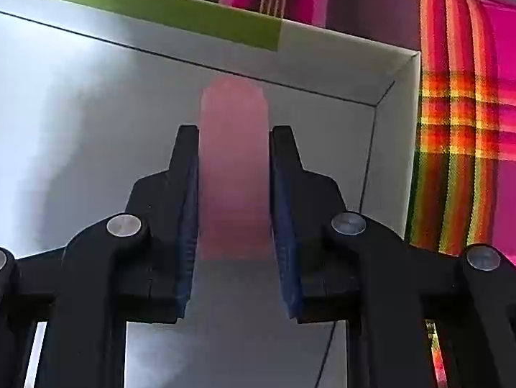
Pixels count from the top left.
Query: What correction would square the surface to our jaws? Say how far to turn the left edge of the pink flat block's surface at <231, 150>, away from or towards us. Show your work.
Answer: Normal (right, down, forward): x=0.05, y=-0.02, z=-1.00
Line between the fingertips: x=1.00, y=-0.01, z=0.07
Result: Turn it 1° towards us.
